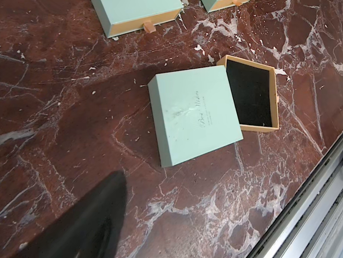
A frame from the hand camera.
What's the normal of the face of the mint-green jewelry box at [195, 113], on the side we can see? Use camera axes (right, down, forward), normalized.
[0.31, -0.14, -0.94]
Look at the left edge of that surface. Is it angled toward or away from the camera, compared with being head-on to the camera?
Toward the camera.
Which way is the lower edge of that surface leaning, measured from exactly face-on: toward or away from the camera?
Toward the camera.
